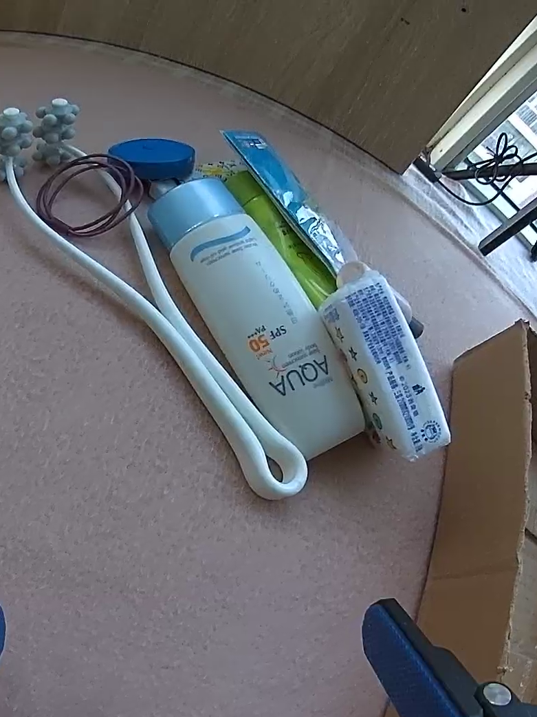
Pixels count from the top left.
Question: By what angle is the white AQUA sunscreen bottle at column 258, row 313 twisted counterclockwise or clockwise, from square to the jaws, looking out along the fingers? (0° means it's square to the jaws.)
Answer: counterclockwise by 29 degrees

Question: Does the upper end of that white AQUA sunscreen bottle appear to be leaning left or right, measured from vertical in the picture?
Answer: left

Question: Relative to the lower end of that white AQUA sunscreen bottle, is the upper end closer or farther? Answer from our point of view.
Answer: farther

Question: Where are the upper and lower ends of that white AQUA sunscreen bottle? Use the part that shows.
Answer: column 173, row 187 and column 332, row 446

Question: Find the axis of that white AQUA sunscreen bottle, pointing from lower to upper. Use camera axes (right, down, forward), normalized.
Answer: [-0.48, -0.86, 0.16]

